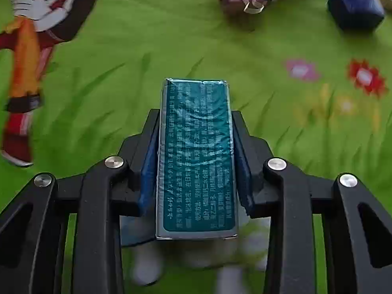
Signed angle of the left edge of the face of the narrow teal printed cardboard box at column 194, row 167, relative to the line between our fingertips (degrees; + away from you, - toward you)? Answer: -1
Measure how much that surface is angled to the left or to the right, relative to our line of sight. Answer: 2 degrees right
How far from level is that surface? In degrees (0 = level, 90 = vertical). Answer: 3 degrees
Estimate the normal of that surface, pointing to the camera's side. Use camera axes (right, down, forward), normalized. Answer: x=0.05, y=-0.22, z=-0.98
